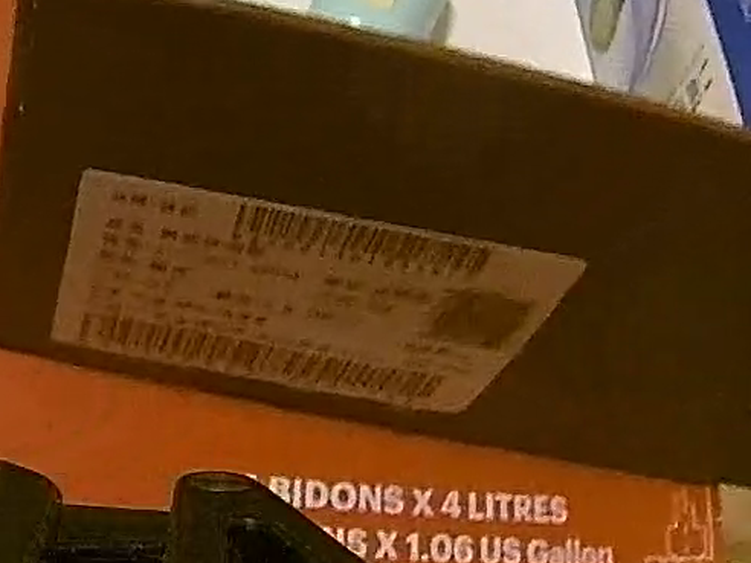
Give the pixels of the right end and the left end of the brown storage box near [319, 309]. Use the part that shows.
[571, 349] and [61, 267]
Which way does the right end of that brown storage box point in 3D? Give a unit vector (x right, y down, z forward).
[0.95, 0.15, 0.27]
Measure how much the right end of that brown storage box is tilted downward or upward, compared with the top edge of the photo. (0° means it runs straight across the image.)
downward by 9 deg
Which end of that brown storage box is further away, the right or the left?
the right end
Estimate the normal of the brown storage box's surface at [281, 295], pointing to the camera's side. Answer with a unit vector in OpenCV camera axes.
[0.01, 0.86, -0.52]
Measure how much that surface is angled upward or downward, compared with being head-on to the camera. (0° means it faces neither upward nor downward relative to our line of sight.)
downward by 59 deg
